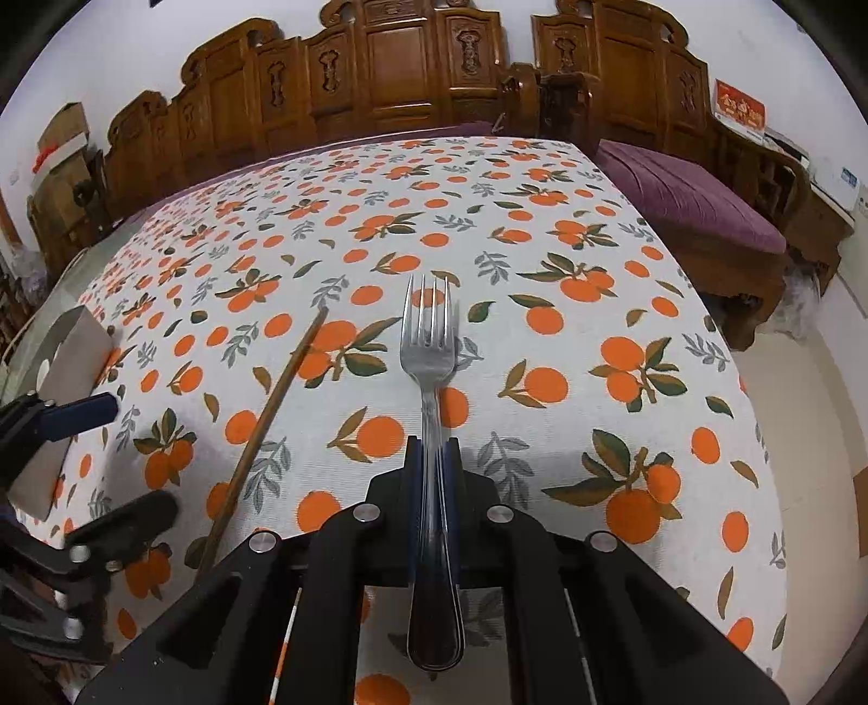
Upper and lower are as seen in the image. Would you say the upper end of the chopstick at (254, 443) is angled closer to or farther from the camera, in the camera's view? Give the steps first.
Ends: upper (326, 307); lower (200, 583)
Axis, lower to upper (right, down, forward): [0.23, -0.76, 0.61]
Result: farther
